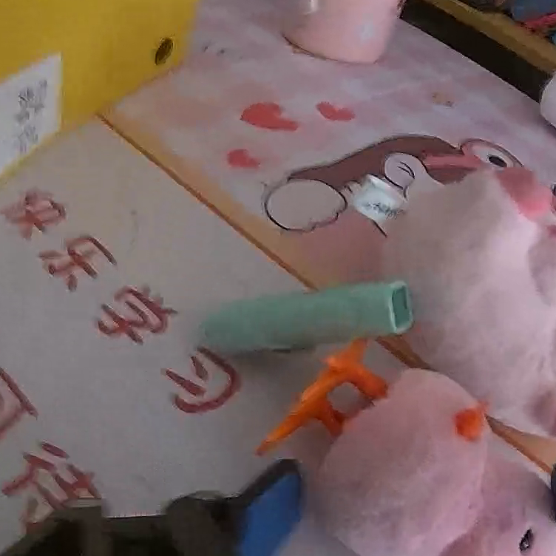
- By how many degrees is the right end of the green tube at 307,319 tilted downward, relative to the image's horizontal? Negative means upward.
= -9
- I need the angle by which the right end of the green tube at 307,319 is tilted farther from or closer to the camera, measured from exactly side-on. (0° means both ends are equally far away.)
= 25° closer to the camera
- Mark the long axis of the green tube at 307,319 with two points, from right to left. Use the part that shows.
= 411,304 and 203,335
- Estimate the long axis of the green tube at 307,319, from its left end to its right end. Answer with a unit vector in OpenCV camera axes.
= x=0.88, y=-0.16, z=-0.45
